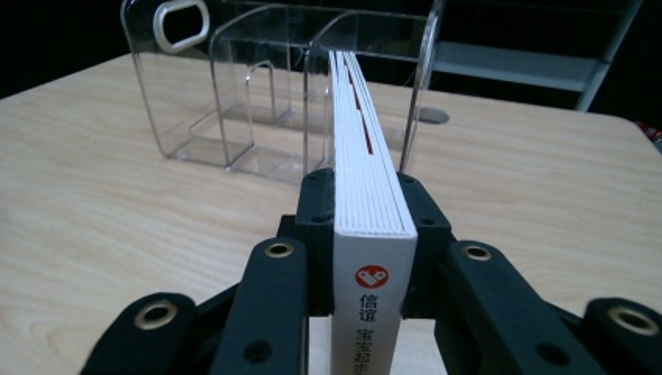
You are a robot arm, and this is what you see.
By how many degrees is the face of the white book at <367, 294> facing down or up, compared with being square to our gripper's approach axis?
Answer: Down by 11°
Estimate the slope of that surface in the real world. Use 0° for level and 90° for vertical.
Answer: 81°
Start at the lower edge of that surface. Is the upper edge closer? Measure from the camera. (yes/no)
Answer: Yes
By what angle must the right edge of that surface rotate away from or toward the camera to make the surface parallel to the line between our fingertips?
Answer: 0°
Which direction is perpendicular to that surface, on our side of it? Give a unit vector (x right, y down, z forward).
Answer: [0.01, 0.49, -0.87]
